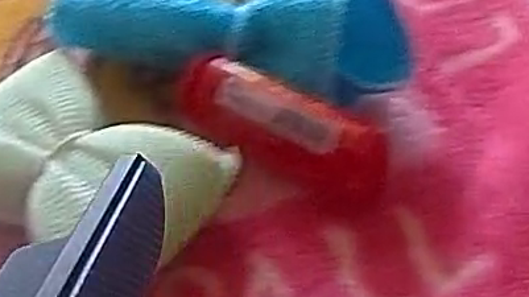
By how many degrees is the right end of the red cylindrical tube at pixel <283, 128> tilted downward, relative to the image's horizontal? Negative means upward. 26
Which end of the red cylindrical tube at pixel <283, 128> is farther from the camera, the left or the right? Left.
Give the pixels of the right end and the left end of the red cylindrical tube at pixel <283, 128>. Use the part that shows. <387, 178> and <180, 77>
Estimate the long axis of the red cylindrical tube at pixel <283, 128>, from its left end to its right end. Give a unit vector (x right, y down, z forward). (0.78, 0.40, -0.48)
